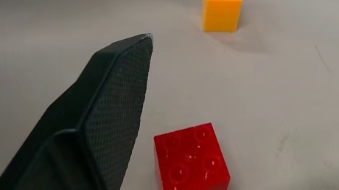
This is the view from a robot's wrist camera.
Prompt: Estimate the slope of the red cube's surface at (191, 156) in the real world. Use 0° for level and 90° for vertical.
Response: 3°.

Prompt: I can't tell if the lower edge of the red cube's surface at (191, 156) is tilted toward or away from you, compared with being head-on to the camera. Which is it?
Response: Toward me.

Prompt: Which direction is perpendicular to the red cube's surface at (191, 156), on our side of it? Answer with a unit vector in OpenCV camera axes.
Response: x=-0.01, y=-0.56, z=-0.83

